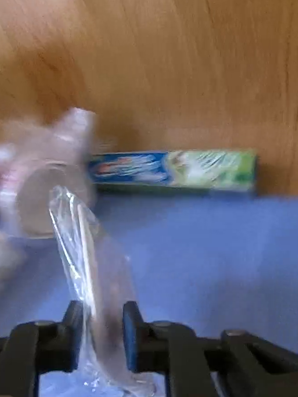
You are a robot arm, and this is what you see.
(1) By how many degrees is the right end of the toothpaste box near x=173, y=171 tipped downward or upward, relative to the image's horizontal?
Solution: 0 degrees
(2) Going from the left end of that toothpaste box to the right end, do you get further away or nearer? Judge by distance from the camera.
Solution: Nearer
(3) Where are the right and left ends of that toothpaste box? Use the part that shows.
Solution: x=256, y=172 and x=89, y=172
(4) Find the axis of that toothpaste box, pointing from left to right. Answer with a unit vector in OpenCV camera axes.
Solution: [0.91, 0.03, -0.42]
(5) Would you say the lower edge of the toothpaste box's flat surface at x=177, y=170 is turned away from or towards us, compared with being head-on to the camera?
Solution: Towards
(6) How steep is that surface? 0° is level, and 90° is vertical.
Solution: 28 degrees
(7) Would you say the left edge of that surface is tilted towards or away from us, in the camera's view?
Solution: Away
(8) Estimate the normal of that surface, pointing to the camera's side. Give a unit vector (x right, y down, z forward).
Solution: [-0.37, -0.41, -0.83]
